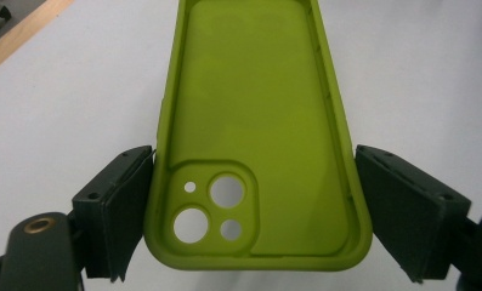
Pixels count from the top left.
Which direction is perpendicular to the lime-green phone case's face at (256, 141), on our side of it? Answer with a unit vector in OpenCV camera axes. x=0.03, y=-0.46, z=-0.89
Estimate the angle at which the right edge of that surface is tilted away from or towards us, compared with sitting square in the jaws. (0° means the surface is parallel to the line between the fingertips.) 2° towards.
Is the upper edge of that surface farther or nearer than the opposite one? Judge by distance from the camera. Farther.
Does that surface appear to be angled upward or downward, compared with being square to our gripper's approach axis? Up.
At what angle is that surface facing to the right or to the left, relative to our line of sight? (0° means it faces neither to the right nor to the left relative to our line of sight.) 5° right.
